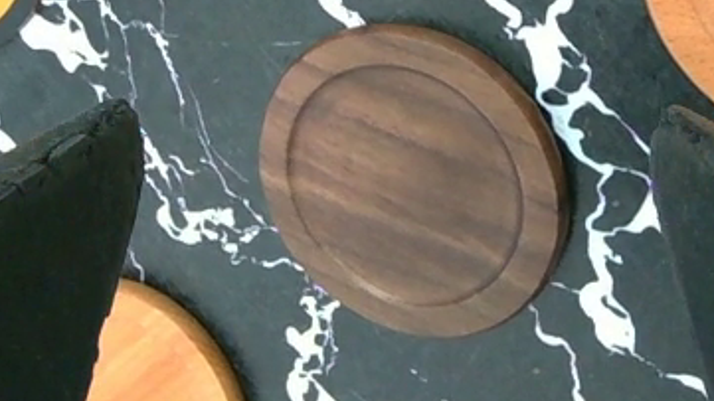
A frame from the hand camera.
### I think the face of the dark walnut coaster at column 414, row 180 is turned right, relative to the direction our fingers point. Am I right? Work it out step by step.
Normal (right, down, forward): [-0.46, 0.42, -0.78]
Fingers: [0.03, -0.89, 0.46]
Result: Nope.

